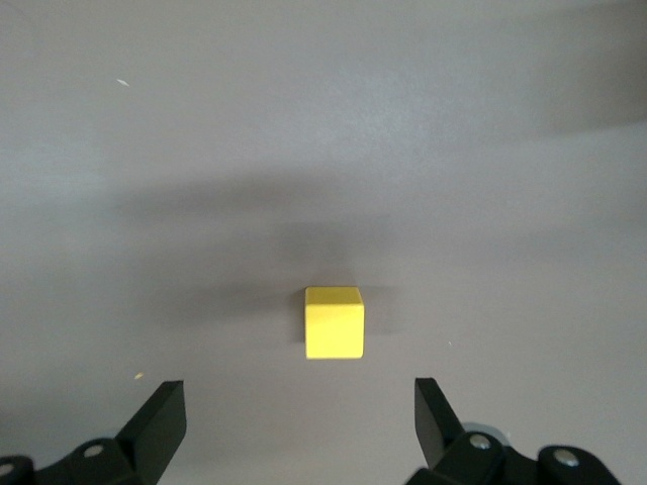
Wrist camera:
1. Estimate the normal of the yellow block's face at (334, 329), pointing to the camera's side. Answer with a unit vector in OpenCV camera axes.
(-0.05, 0.23, -0.97)
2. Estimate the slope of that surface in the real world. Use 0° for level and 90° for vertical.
4 deg
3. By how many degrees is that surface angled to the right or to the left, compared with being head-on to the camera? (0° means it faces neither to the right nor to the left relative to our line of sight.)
to the left by 1 deg
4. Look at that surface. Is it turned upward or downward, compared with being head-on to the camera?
downward
